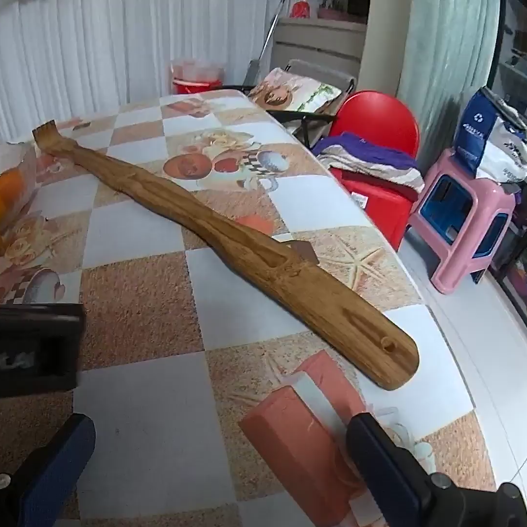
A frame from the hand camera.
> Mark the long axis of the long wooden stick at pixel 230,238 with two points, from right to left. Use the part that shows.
412,375 and 32,132
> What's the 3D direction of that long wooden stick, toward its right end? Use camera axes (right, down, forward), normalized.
[0.75, 0.51, -0.42]
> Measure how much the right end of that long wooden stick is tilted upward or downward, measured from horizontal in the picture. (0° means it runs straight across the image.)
33 degrees down
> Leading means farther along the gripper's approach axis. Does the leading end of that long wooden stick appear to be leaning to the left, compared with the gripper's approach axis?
Yes
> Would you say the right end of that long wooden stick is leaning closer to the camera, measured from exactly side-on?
Yes
